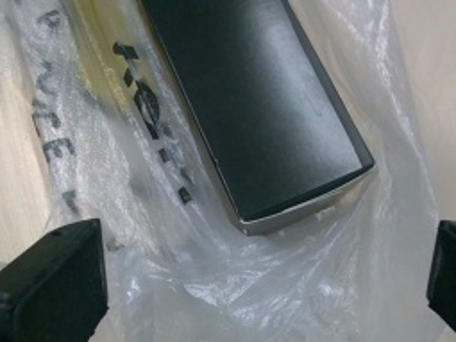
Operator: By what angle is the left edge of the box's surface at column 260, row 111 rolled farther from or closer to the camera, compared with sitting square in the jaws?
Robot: 3° farther
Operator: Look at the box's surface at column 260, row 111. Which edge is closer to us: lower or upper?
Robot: lower
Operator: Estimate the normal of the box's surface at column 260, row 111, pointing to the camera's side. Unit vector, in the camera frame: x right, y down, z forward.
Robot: x=-0.06, y=-0.30, z=-0.95
